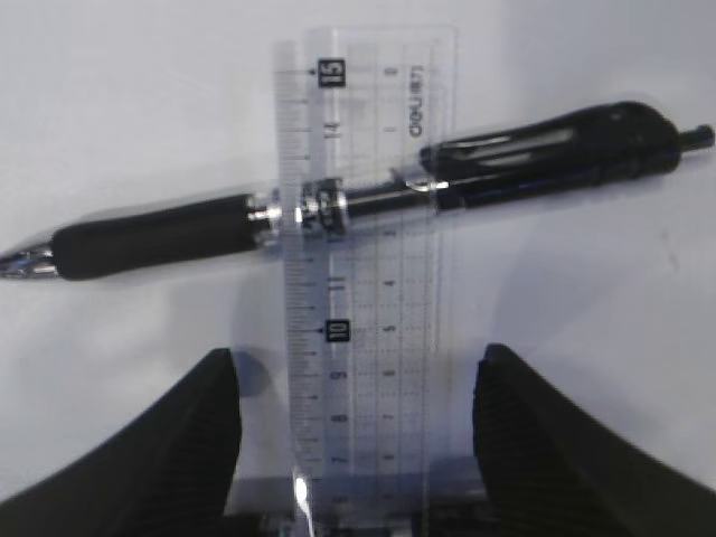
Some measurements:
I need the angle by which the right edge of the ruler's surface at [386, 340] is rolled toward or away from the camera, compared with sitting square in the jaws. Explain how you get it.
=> Normal (right, down, forward): x=0.13, y=0.23, z=-0.96
Line between the fingertips: x=1.00, y=-0.01, z=0.02
Result: Away from the camera by 6 degrees.
